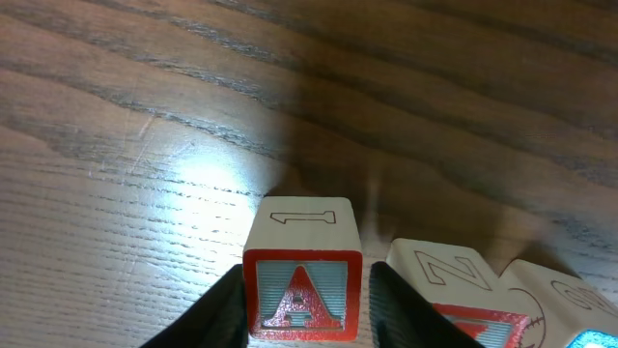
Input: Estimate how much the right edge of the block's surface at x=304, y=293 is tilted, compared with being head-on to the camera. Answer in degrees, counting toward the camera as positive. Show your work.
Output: Normal (right, down, forward): x=0.04, y=0.30, z=-0.95
Result: -2
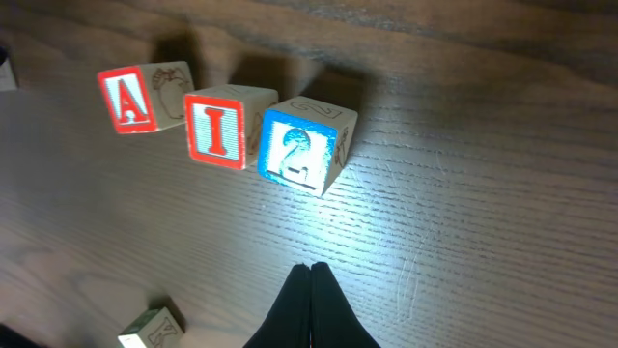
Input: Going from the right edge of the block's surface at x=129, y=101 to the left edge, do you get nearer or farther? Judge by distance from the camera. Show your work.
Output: Normal (right, down, forward): x=-0.34, y=0.39, z=-0.85
Result: Farther
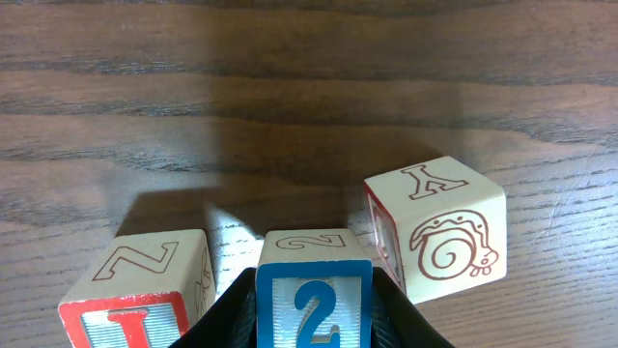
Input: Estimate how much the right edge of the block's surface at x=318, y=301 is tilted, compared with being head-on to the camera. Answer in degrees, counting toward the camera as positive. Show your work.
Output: Normal (right, down, forward): x=0.06, y=0.09, z=-0.99
Result: -6
